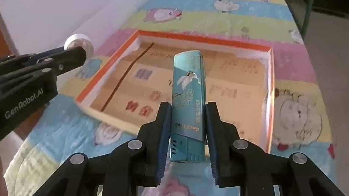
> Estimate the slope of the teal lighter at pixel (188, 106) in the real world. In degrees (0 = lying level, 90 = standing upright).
17 degrees
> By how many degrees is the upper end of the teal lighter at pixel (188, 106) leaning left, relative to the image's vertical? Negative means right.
0
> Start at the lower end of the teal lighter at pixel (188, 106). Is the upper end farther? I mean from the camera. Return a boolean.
true
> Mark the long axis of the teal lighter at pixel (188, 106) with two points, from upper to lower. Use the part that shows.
(188, 50) and (188, 161)
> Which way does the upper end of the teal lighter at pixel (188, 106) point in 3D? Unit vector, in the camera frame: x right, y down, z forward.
x=0.04, y=-0.92, z=0.39
